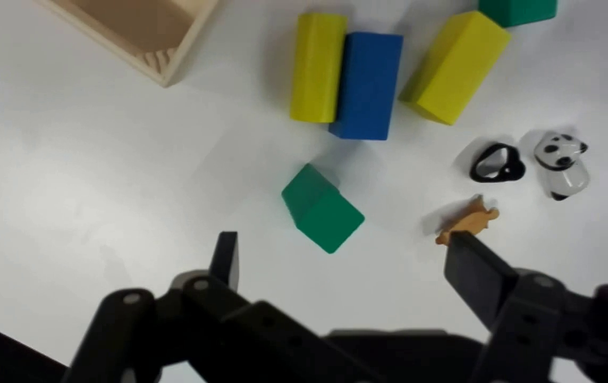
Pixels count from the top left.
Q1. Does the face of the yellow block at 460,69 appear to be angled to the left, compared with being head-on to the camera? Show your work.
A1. Normal (right, down, forward): (0.18, 0.30, -0.94)
Result: no

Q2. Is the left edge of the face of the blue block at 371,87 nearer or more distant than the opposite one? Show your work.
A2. Normal (right, down, forward): (0.15, 0.31, -0.94)
Result: nearer

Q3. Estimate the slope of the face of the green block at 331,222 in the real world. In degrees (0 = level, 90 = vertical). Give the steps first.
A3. Normal (right, down, forward): (0.17, 0.28, -0.94)
Up: (0.19, 0.30, -0.93)
Result: 2°

